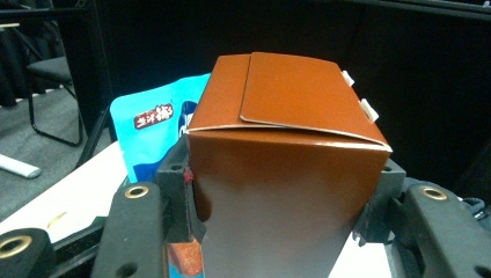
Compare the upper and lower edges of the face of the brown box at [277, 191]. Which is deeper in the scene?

Lower

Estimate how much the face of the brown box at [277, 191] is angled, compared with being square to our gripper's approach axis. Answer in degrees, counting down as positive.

14

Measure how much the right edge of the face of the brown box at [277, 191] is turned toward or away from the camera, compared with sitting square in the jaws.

3° toward

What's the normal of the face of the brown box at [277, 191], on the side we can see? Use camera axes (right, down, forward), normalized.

x=-0.04, y=0.52, z=-0.85

